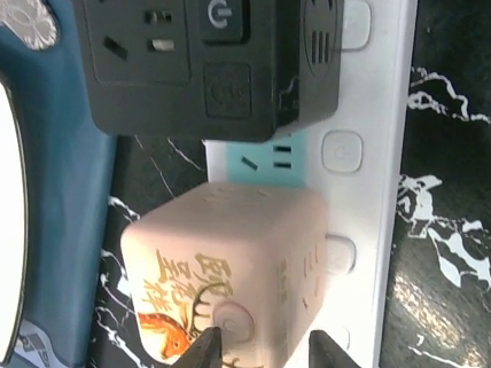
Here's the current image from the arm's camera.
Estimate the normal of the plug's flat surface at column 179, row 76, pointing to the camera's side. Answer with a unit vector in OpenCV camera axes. [-0.42, 0.25, -0.87]
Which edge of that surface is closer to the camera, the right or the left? The right edge.
